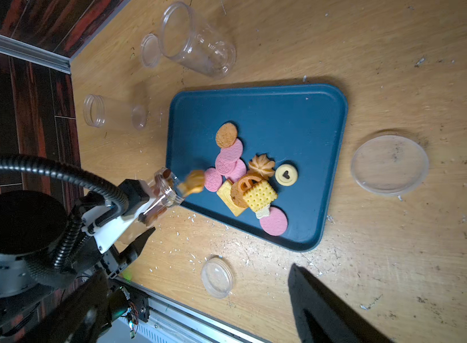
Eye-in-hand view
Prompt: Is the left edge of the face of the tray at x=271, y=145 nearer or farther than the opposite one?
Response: Farther

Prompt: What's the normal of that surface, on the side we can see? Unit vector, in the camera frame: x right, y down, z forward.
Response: (-0.44, 0.08, -0.89)

